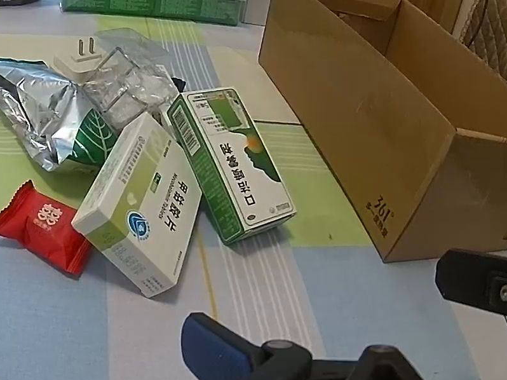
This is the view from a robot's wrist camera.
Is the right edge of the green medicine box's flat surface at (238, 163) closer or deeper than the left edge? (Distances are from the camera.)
deeper
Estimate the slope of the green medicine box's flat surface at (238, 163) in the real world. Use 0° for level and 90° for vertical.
25°
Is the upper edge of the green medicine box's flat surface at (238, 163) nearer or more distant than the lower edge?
more distant
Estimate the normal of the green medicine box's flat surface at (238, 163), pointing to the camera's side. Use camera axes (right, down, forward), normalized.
[0.53, -0.40, -0.75]
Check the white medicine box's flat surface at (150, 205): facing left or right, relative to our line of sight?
right
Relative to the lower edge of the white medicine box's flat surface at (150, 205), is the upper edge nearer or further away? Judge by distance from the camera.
further away
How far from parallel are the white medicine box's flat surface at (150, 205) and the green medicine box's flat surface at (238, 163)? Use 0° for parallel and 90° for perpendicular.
27°
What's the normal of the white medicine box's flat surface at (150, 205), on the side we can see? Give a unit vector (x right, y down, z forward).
[0.81, -0.45, -0.39]
